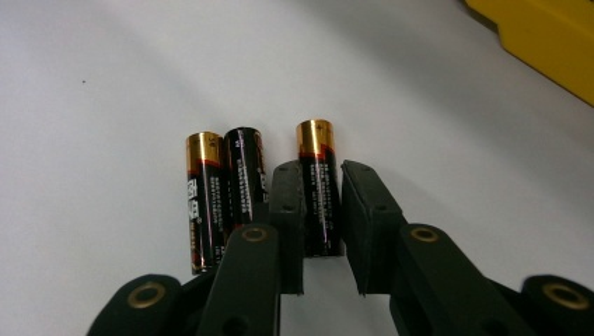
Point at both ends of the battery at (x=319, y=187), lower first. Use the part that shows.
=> (x=324, y=256) and (x=314, y=119)
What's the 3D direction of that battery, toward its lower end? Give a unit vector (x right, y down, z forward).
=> (0.05, 0.96, -0.28)
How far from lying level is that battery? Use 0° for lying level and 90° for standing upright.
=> 3°
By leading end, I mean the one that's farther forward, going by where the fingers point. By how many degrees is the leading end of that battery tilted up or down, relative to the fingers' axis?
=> 56° up
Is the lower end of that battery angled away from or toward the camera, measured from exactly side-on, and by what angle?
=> 13° toward
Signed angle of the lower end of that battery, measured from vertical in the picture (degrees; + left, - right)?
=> -4
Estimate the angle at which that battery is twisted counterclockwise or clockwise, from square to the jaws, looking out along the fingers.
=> 4° counterclockwise
